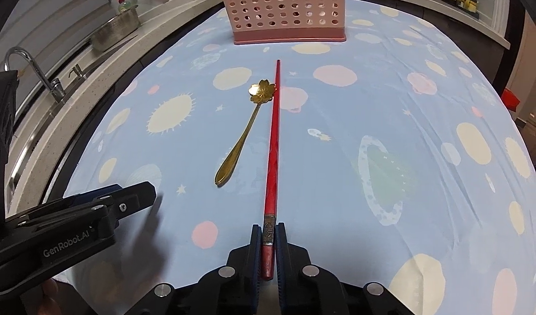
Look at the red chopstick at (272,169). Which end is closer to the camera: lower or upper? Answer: Lower
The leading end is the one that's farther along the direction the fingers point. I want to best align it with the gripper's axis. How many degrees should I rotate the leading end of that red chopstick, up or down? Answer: Turn it down by 45°
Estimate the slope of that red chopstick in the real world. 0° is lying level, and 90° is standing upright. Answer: 1°
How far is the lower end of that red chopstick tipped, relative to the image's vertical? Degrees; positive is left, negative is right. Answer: 3
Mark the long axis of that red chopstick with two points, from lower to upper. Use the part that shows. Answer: (265,280) and (278,60)
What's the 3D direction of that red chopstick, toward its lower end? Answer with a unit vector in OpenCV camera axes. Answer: (-0.06, 0.80, -0.59)
